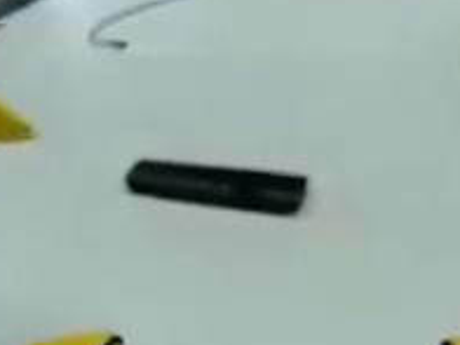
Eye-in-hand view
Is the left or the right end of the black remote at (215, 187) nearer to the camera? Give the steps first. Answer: Ends: right (306, 197); left (125, 174)
Axis, left to right (right, down, forward): (0.92, 0.10, -0.38)
Result: the right end
